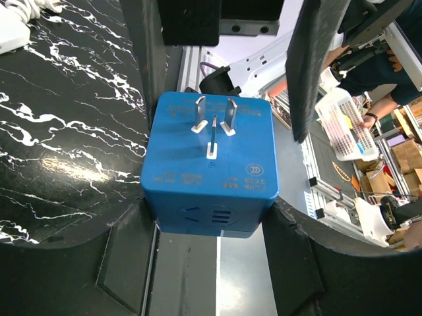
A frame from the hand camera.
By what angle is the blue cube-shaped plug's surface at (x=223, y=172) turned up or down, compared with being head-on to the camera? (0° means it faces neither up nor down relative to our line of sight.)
27° up

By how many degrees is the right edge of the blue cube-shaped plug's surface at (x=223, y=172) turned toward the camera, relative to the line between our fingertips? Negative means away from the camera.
-3

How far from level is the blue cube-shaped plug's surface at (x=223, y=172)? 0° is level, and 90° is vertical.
35°

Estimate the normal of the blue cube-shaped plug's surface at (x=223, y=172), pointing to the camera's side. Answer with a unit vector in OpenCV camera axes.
x=0.07, y=-0.50, z=-0.87

